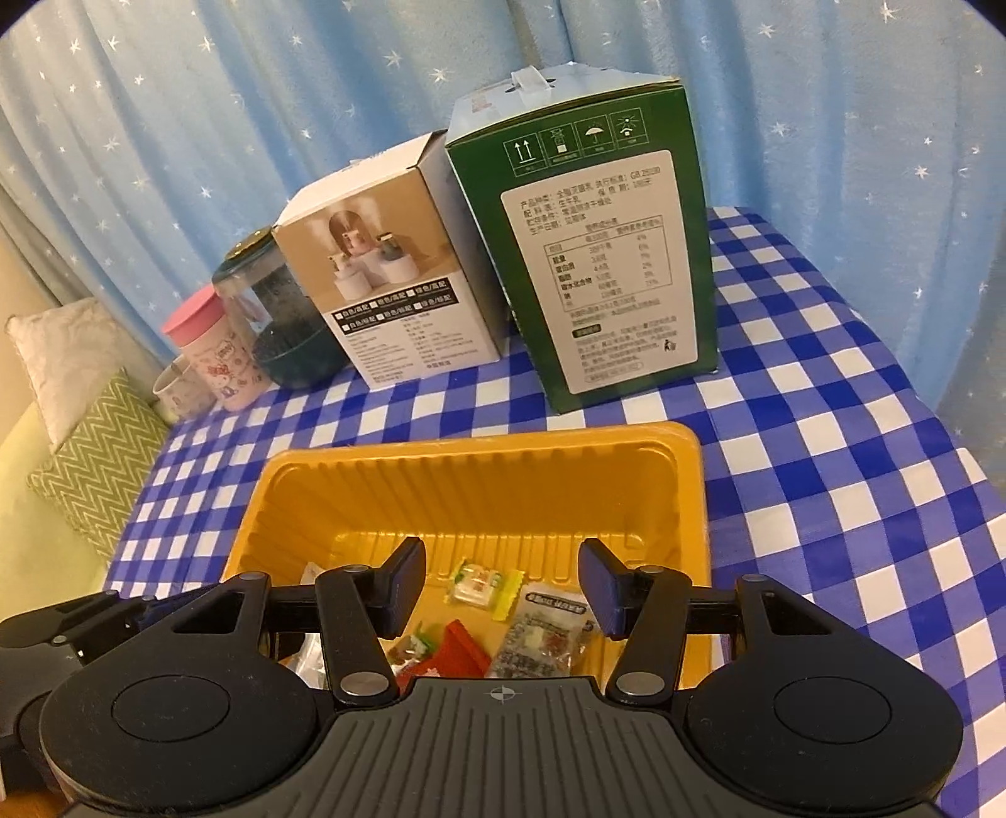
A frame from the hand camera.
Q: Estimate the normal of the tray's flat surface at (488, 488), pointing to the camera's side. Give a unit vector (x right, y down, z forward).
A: x=-0.22, y=0.58, z=-0.78
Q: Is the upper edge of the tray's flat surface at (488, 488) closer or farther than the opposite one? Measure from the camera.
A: closer
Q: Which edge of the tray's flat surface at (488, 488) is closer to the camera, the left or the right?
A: right
